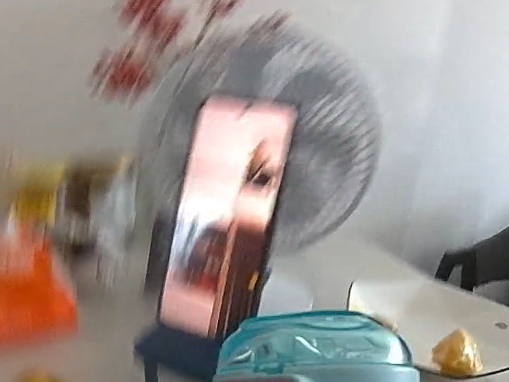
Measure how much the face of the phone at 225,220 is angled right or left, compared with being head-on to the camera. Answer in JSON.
{"direction": "left", "degrees": 27}
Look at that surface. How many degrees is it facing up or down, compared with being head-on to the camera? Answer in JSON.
{"direction": "up", "degrees": 4}
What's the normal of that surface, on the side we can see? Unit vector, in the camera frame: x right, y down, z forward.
x=-0.40, y=-0.12, z=-0.91
